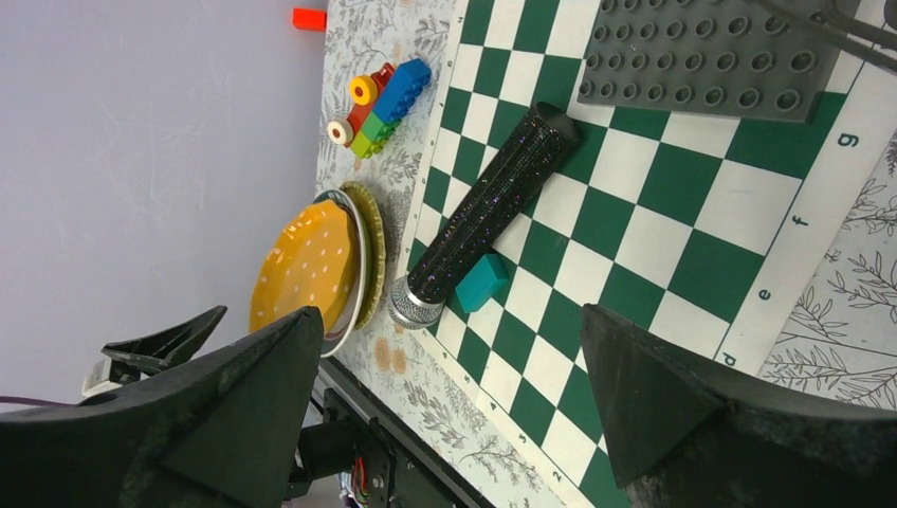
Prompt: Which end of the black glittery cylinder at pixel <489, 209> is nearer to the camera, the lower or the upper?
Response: upper

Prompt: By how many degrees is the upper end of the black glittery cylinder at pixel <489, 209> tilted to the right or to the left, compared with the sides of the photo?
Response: right by 39°

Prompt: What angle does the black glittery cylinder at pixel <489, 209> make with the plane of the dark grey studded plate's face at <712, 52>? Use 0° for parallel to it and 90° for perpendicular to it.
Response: 1°

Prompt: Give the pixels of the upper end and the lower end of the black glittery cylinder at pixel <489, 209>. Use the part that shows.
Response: <565, 115> and <417, 298>

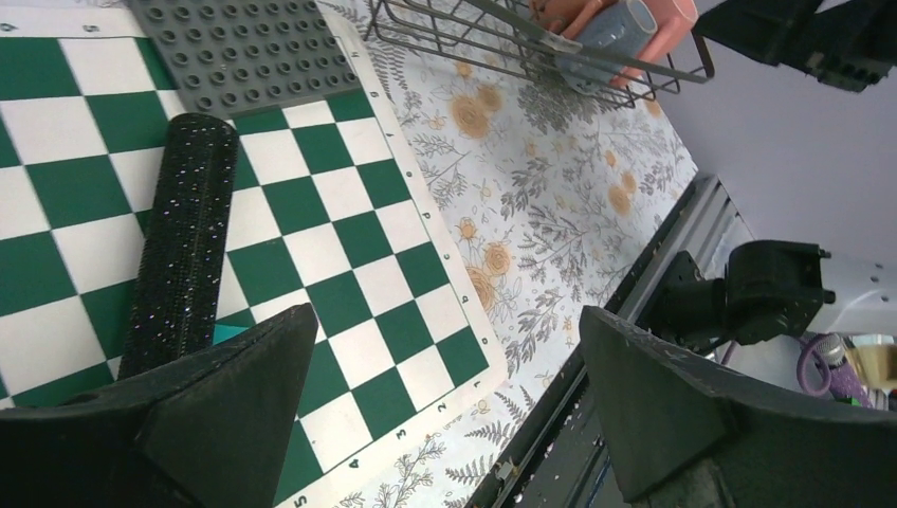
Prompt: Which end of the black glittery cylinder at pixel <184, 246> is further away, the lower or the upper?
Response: upper

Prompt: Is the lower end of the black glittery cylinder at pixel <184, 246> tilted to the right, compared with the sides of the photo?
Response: nope

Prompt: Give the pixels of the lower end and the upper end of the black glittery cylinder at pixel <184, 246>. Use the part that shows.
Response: <161, 380> and <206, 115>

